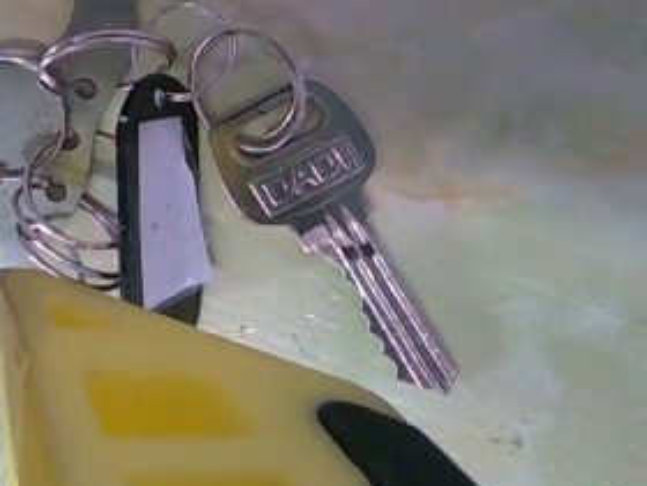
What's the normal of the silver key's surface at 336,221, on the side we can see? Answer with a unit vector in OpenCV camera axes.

[0.05, 0.26, -0.96]

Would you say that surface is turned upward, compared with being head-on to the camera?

No.

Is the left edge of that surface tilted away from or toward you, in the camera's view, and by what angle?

Toward by 4 degrees.

